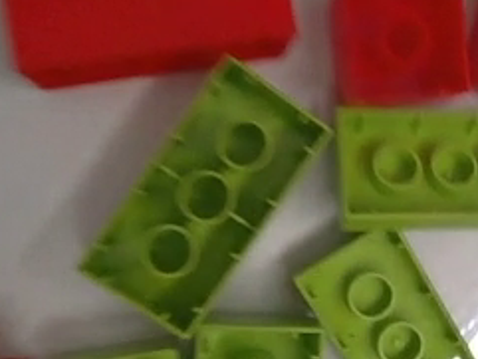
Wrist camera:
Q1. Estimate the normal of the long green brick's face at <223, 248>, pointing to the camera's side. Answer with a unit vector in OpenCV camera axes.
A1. (0.02, -0.08, -1.00)

